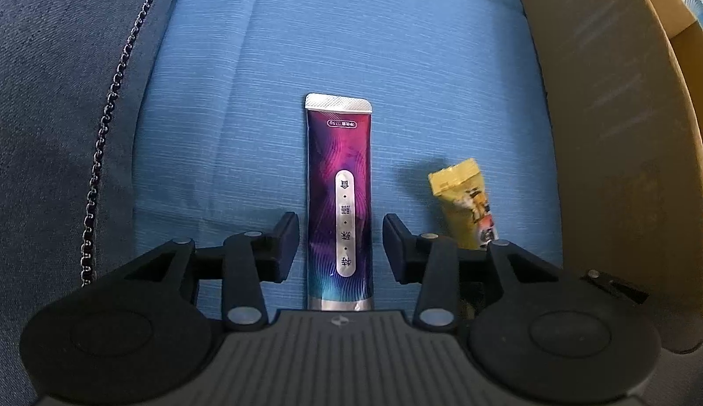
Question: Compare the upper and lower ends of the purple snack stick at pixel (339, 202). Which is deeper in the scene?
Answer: upper

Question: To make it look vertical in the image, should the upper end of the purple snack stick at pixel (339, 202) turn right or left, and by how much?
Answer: 0°

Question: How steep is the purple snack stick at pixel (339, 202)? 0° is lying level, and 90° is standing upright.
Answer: 2°

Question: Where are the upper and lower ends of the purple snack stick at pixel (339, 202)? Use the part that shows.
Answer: (340, 93) and (339, 310)

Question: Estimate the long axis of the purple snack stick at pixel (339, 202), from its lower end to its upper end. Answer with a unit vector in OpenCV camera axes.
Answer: (-0.01, -0.99, 0.17)

